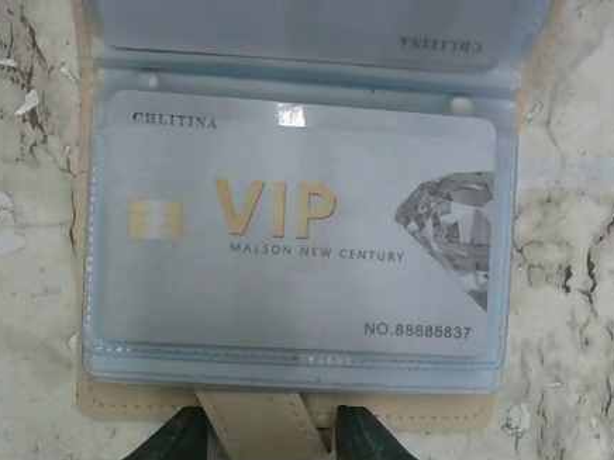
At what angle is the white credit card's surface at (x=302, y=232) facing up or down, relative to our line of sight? Up by 7 degrees.
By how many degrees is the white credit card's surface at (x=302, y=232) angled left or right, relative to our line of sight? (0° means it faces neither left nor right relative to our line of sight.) Right by 5 degrees.
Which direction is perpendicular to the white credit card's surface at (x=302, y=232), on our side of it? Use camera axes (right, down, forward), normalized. x=0.09, y=-0.12, z=-0.99
